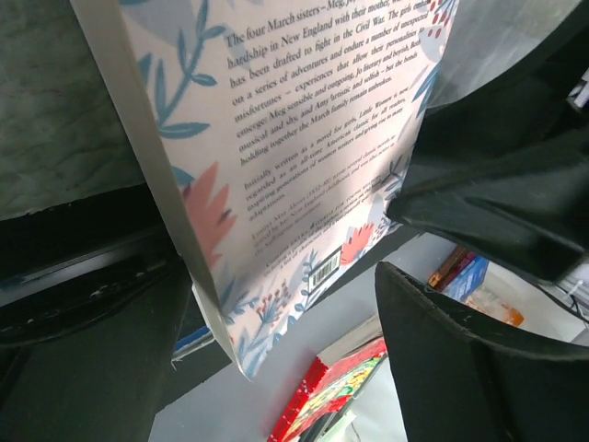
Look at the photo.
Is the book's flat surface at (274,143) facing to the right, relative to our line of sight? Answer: yes
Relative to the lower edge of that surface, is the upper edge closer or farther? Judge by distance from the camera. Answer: closer
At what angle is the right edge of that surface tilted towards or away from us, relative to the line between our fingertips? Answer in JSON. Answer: {"direction": "away", "degrees": 44}
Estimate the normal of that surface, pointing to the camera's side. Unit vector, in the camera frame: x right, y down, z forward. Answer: [0.68, 0.52, -0.51]
